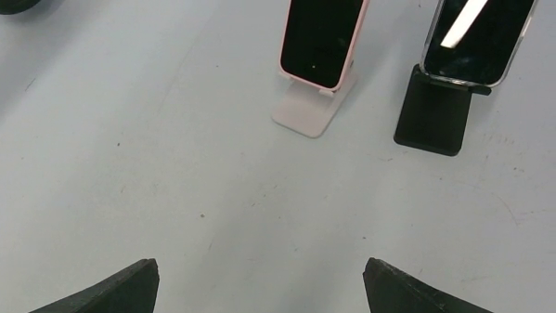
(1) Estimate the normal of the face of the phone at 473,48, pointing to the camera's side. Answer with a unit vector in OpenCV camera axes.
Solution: (-0.28, 0.18, -0.94)
